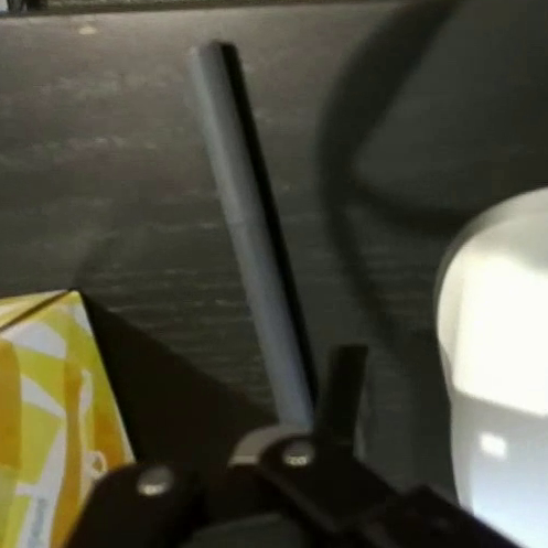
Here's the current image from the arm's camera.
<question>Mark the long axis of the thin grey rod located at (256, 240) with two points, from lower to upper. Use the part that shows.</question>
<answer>(304, 426) and (205, 42)</answer>
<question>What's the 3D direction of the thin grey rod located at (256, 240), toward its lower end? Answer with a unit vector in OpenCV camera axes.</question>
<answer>(0.23, 0.95, 0.23)</answer>
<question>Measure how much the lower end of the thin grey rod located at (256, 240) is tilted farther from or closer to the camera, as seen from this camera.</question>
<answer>Farther from the camera by 11°.</answer>
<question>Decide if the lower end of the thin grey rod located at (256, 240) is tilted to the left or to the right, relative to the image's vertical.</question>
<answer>To the right.</answer>
